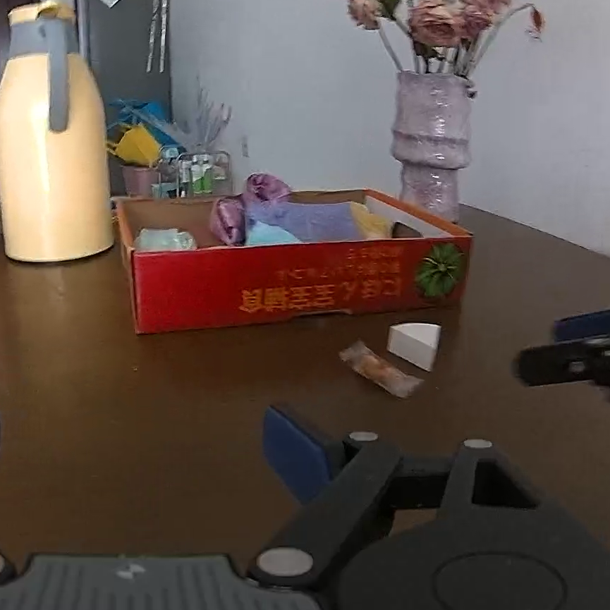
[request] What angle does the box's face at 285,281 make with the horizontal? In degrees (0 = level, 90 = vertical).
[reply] 88°
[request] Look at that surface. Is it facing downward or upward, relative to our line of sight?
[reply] downward
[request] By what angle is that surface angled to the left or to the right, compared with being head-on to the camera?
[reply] 21° to the right
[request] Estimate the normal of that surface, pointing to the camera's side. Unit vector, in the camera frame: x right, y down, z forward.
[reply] (0.36, 0.42, -0.83)
